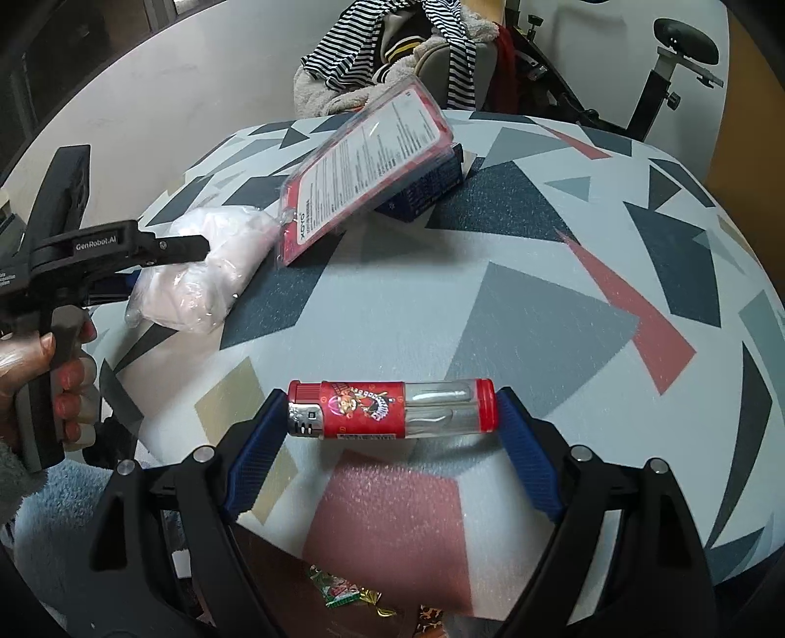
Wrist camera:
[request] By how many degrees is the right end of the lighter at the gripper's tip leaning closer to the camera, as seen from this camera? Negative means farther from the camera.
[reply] 2
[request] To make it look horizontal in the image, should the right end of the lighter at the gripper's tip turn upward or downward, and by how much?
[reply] turn it 1° down
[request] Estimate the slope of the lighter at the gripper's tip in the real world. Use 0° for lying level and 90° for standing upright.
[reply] 7°
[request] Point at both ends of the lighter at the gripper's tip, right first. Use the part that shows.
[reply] (497, 405) and (287, 409)
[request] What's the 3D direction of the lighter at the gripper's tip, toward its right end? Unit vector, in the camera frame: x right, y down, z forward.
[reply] (1.00, -0.03, -0.02)
